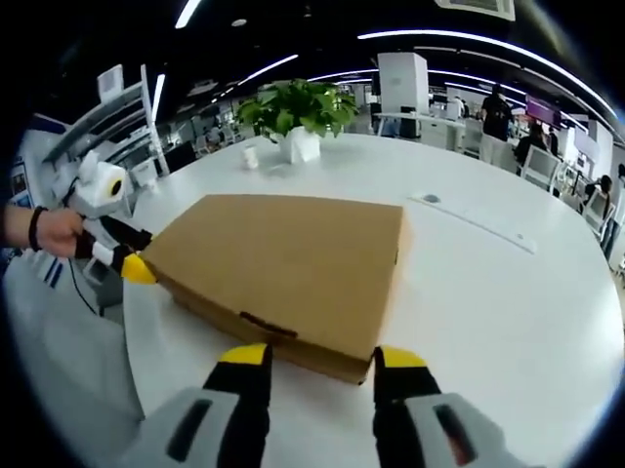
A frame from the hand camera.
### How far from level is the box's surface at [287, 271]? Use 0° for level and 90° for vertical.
2°

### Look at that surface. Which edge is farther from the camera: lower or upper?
The upper edge

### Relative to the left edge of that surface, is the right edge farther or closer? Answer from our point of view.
Closer

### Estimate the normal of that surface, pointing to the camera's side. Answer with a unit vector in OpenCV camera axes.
[-0.16, -0.79, -0.59]

